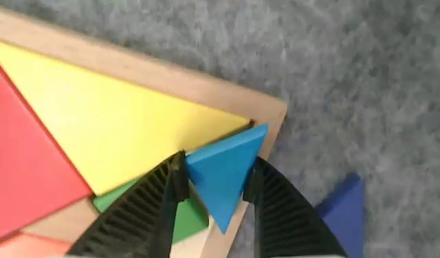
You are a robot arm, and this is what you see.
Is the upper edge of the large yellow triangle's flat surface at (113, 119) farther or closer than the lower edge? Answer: Closer.
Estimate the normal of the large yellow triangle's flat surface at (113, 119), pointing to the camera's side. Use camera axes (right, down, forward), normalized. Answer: x=0.03, y=0.37, z=-0.93
